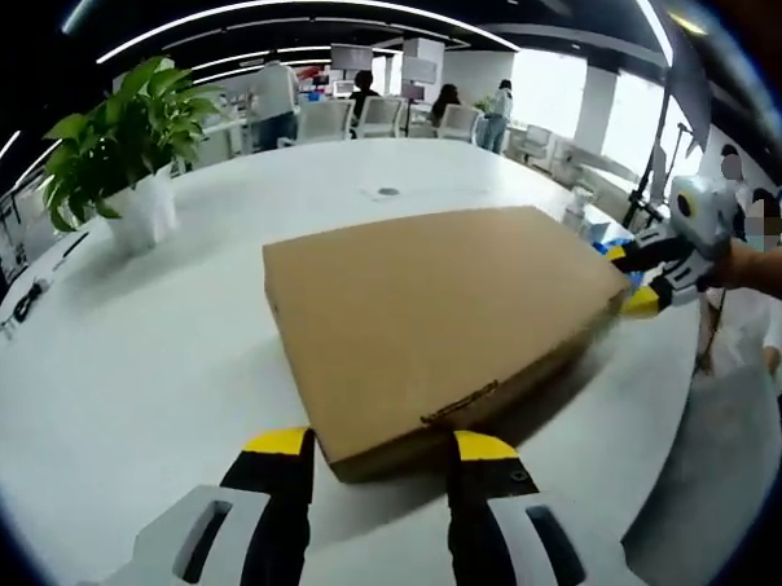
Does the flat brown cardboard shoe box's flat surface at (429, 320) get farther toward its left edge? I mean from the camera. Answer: no
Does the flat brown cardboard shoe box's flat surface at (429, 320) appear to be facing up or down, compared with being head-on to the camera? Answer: up
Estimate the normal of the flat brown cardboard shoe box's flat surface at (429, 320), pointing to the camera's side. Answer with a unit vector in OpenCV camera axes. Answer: [0.08, -0.73, -0.68]
